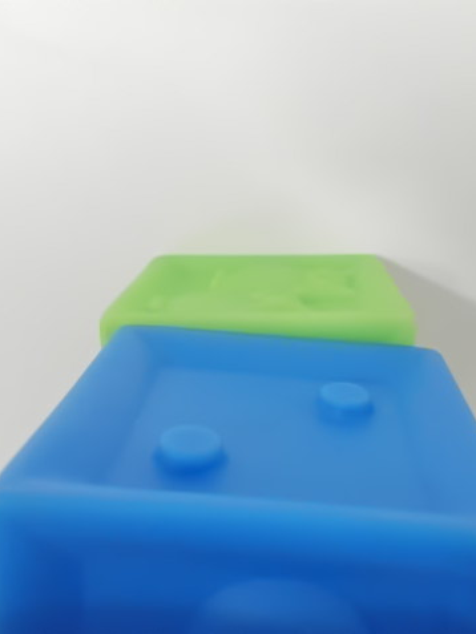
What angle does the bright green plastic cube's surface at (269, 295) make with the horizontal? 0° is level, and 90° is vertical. 88°
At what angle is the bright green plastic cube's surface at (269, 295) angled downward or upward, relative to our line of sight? Up by 74°
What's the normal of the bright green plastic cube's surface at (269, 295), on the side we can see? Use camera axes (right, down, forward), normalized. x=-0.01, y=-0.95, z=-0.31
